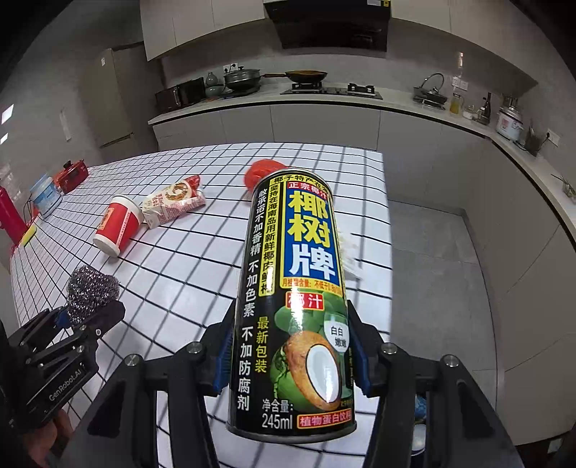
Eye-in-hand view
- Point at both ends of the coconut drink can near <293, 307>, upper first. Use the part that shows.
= <294, 168> and <291, 443>
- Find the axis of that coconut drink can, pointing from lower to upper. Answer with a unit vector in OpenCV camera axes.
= (0.02, -0.81, 0.59)
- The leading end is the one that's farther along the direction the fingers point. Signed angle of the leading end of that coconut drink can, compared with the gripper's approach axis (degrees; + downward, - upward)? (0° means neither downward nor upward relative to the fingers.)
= -43
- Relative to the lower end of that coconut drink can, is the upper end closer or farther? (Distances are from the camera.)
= farther
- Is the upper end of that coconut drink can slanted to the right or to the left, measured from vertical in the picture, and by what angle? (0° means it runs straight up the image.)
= 1° to the right
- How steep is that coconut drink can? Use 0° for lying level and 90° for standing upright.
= 9°
